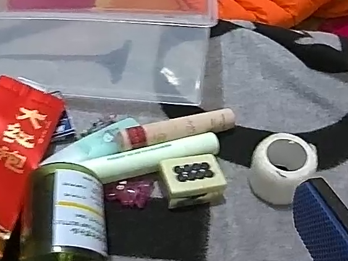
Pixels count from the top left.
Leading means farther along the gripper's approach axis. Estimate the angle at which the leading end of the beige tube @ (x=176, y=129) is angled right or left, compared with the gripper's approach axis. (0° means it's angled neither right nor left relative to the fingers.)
67° right.
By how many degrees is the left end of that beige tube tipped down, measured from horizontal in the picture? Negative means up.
13
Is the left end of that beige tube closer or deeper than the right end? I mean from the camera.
Closer.
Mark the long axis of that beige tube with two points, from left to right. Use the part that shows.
(x=118, y=142) and (x=234, y=115)
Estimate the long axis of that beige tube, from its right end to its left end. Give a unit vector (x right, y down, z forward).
(-0.87, 0.19, -0.45)
